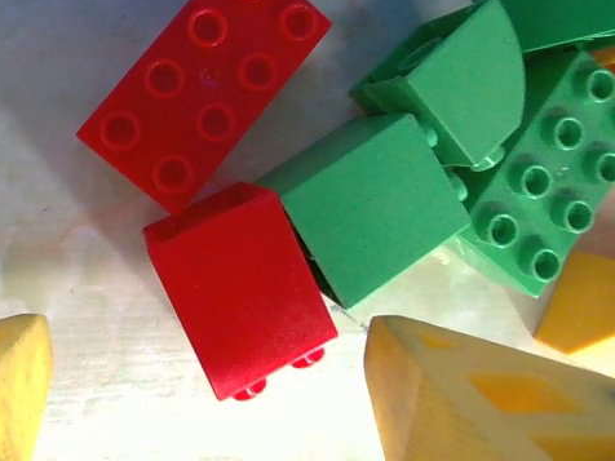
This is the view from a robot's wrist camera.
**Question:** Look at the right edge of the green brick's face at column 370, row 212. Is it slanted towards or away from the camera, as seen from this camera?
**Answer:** Away.

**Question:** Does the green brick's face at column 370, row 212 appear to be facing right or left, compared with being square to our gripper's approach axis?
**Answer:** Right.

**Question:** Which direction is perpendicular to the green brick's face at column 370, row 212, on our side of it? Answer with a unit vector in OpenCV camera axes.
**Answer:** [0.34, 0.15, -0.93]

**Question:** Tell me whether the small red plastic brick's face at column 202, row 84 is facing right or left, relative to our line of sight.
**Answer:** Right.

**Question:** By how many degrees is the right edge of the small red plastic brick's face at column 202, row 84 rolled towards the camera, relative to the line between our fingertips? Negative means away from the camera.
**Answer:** -11

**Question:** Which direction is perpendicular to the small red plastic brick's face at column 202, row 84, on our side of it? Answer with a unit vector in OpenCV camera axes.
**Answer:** [0.36, 0.21, -0.91]

